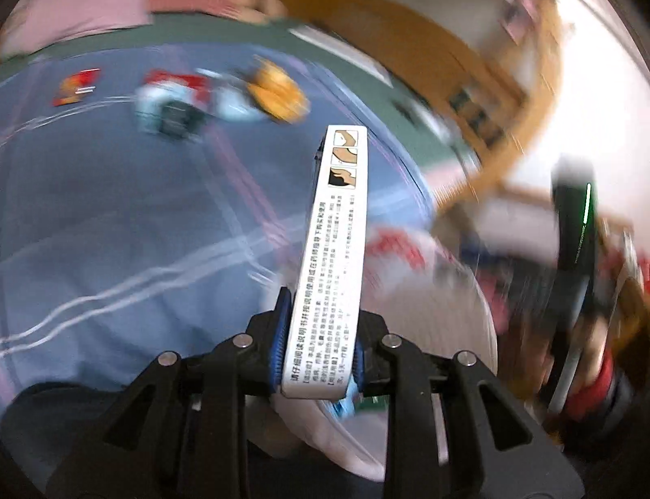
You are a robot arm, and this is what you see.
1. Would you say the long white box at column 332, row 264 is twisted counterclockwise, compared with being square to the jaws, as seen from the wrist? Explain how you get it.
Ends: upper column 346, row 124; lower column 314, row 402
Axis, lower to upper (right, down, forward): [0.12, -0.90, 0.41]
Fingers: [-0.05, -0.33, 0.94]
Result: No
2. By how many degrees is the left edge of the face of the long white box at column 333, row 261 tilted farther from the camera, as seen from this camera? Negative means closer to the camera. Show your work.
Normal (right, down, forward): [-0.02, -0.42, -0.91]
Result: 0
